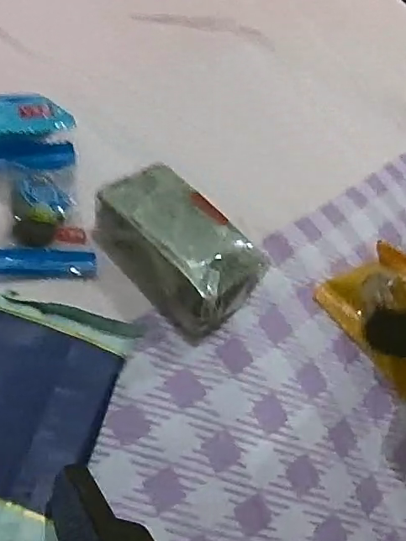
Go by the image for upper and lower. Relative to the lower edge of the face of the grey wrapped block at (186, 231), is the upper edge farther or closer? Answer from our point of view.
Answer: Farther.
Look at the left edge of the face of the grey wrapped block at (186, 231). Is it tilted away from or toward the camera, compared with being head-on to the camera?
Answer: Toward.
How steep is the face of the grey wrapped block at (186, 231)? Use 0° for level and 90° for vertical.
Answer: 6°.
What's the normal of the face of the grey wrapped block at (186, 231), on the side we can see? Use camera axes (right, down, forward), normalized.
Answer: (0.28, -0.61, -0.74)
